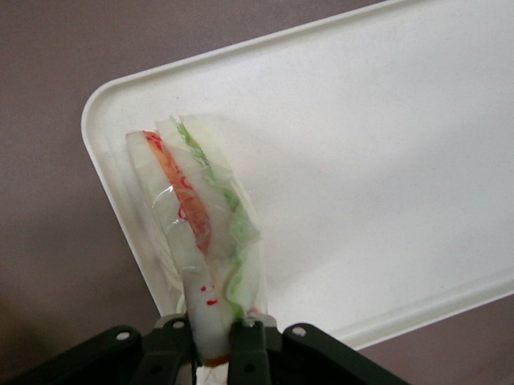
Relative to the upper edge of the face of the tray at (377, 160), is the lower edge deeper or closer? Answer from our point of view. Deeper
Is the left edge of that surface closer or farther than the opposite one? Closer
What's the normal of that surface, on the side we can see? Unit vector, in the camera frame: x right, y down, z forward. x=0.13, y=0.21, z=-0.97
